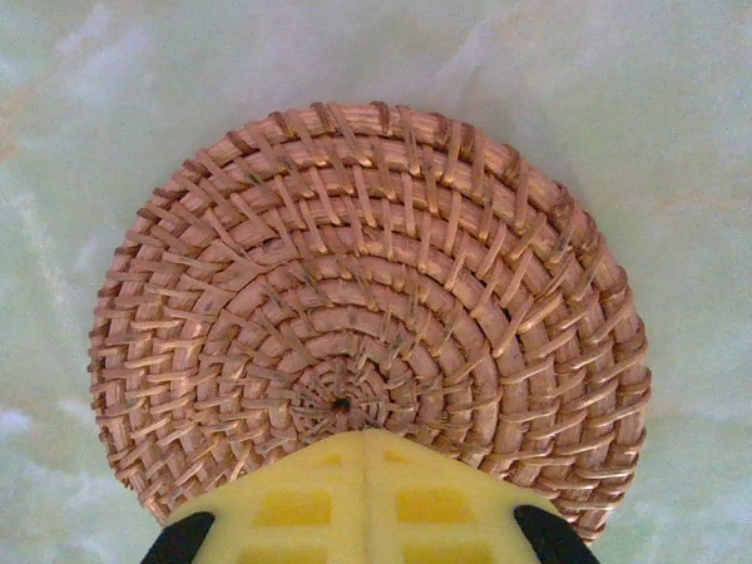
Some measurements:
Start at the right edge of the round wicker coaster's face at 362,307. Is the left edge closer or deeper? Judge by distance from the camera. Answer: deeper
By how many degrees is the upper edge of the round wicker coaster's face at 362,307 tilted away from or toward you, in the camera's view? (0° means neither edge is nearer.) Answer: toward by 17°
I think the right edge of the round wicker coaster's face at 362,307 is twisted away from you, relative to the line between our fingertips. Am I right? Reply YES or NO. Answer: NO
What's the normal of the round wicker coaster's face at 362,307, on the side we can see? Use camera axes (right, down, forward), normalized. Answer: [-0.12, 0.24, -0.96]
